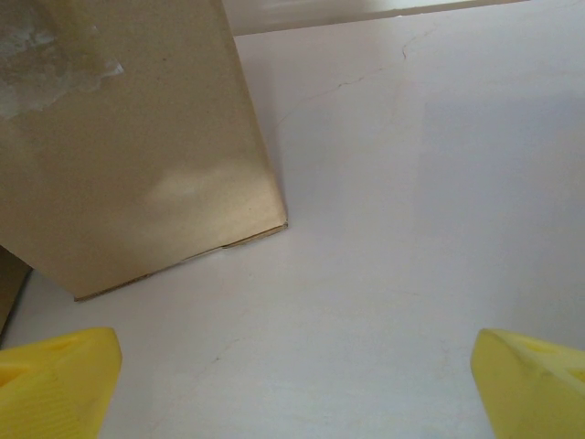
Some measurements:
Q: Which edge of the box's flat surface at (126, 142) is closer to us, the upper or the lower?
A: The upper edge
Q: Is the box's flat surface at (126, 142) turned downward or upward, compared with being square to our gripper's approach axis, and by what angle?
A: 21° downward
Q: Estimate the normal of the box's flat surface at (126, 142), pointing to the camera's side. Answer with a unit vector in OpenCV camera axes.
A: x=0.31, y=0.70, z=-0.64
